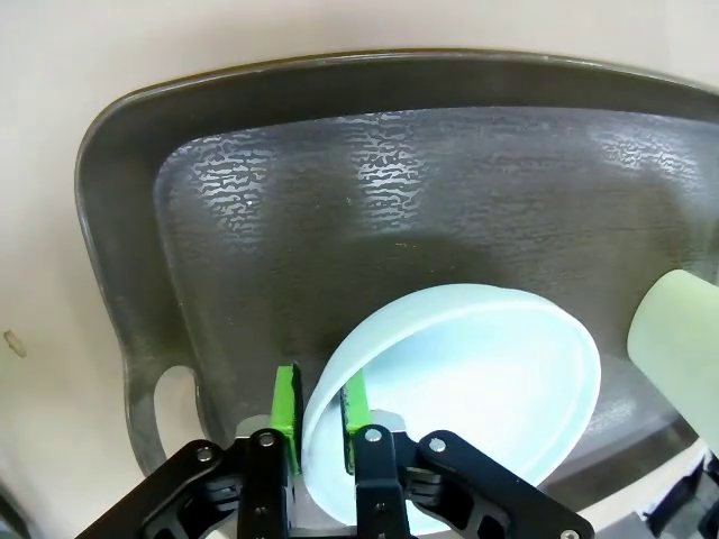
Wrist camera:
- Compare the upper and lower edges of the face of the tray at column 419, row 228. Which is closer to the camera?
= Upper.
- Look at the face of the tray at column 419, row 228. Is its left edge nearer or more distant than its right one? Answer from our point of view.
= Nearer.
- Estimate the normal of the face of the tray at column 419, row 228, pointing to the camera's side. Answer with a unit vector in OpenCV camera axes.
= [0.18, 0.36, -0.91]
